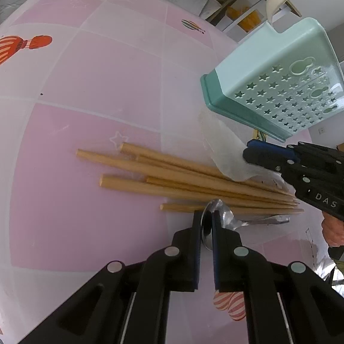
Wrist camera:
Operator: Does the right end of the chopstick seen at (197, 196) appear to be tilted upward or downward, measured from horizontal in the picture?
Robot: Down.
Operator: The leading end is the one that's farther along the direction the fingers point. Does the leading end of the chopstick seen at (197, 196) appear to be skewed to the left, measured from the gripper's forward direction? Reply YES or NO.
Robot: NO
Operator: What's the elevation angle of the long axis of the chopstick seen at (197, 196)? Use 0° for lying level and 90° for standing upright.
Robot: 1 deg.
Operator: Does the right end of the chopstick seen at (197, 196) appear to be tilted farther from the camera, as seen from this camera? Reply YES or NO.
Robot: YES
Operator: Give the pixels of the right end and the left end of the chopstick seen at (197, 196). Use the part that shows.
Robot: (295, 208) and (100, 179)
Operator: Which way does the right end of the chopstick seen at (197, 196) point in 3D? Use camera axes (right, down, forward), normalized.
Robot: x=0.87, y=0.20, z=0.45
